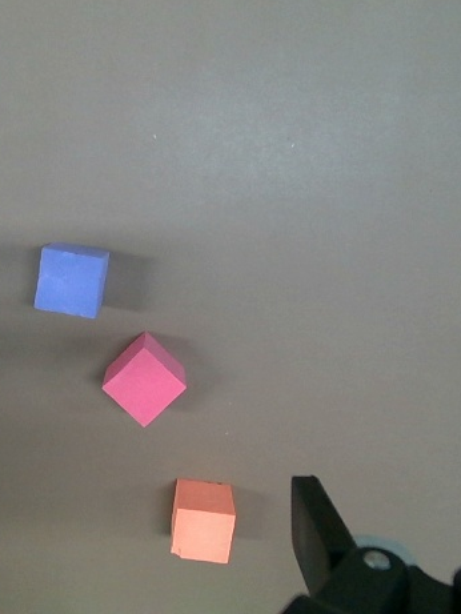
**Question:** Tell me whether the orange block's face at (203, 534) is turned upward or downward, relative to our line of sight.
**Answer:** Down

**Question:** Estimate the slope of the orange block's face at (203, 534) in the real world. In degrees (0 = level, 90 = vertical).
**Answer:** 2°

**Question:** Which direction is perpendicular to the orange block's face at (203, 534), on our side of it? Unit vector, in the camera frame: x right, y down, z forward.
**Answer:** (0.08, 0.21, -0.97)

